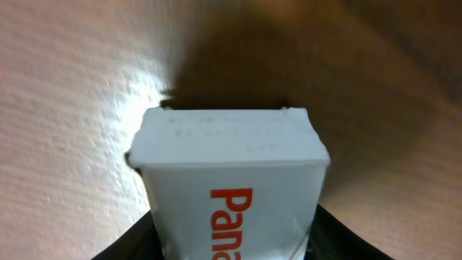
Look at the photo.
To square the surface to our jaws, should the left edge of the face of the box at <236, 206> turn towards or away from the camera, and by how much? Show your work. Normal (right, down, forward): [0.08, 0.44, -0.89]
Line between the fingertips: [1.00, 0.01, 0.00]
Result: Turn it away from the camera by 5 deg.
